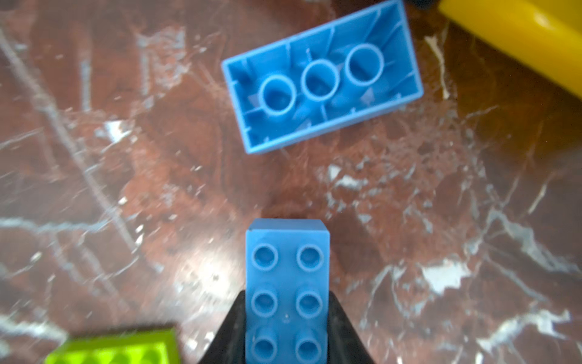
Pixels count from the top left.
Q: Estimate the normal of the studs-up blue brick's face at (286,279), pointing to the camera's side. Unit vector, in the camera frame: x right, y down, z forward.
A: x=0.01, y=0.01, z=-1.00
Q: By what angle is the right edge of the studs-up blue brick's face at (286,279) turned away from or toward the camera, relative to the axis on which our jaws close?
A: 1 degree toward the camera.
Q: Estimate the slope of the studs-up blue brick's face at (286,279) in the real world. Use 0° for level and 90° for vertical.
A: 4 degrees.
